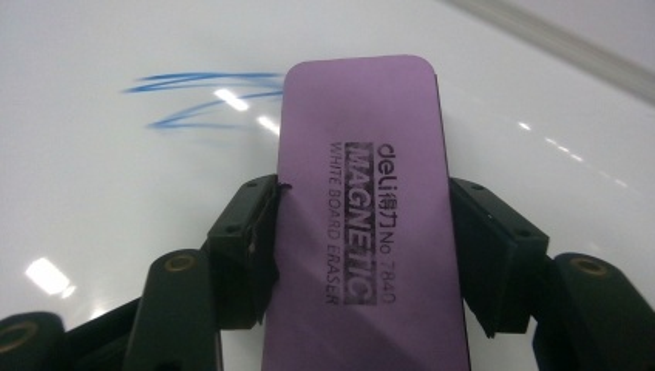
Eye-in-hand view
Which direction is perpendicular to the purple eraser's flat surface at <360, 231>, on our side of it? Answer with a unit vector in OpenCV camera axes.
[-0.11, -0.30, -0.95]
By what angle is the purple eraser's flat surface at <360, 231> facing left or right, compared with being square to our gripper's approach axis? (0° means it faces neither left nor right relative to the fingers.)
9° left
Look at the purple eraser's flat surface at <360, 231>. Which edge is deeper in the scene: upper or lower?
the upper edge
